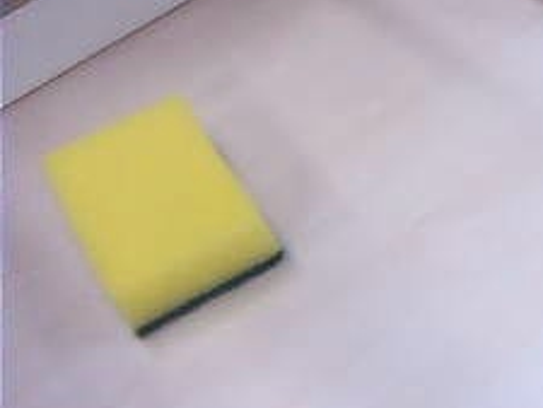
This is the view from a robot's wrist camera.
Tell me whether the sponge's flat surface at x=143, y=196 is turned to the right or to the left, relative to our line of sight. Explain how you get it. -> Normal (right, down, forward): x=-0.31, y=-0.58, z=-0.75
Result: Left
